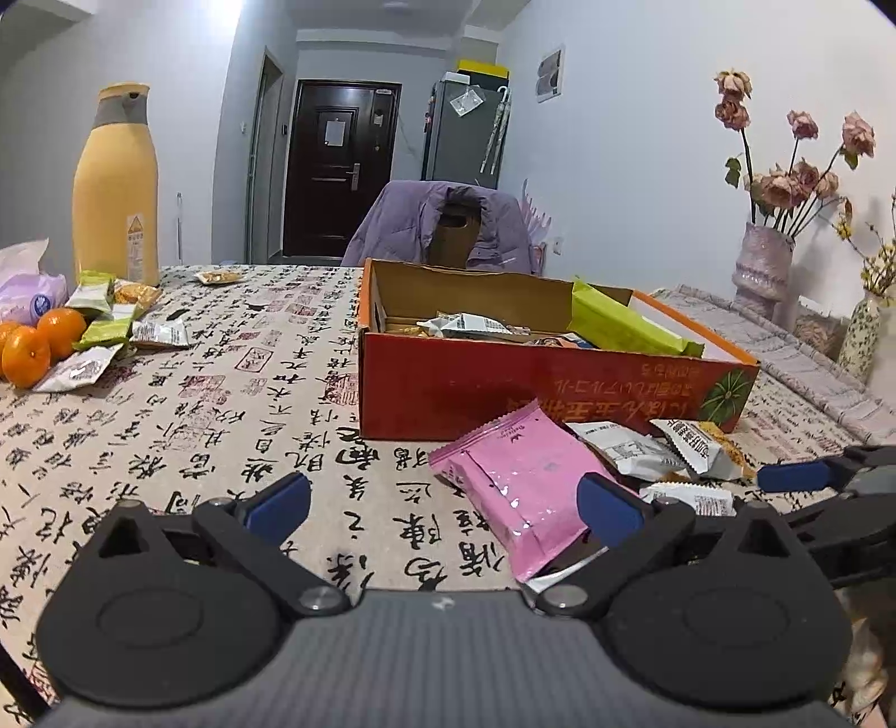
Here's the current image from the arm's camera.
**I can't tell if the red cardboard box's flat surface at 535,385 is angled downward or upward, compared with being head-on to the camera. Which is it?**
Down.

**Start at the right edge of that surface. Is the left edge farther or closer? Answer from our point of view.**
Closer.

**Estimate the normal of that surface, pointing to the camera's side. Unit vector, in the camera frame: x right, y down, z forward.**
[0.16, 0.47, -0.87]

